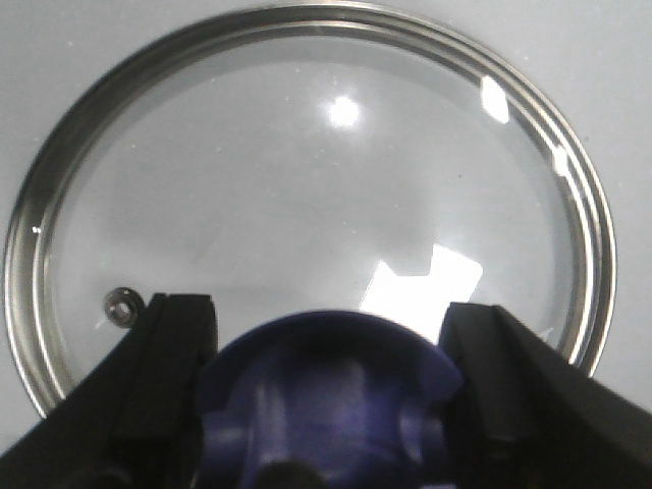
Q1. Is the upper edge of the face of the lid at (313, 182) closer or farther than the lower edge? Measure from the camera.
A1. closer

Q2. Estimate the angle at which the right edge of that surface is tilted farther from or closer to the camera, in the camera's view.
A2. farther by 1°

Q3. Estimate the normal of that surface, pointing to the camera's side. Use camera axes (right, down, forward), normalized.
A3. [0.05, 0.35, -0.94]

